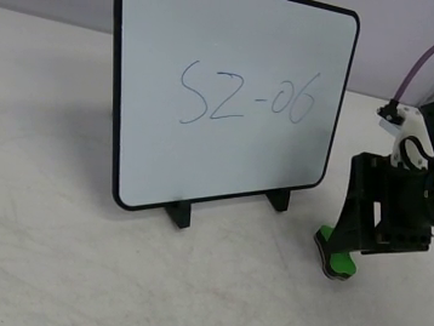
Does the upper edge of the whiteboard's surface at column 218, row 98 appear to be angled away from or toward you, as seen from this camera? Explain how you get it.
Normal (right, down, forward): (0.57, 0.31, -0.76)
Result: Toward.

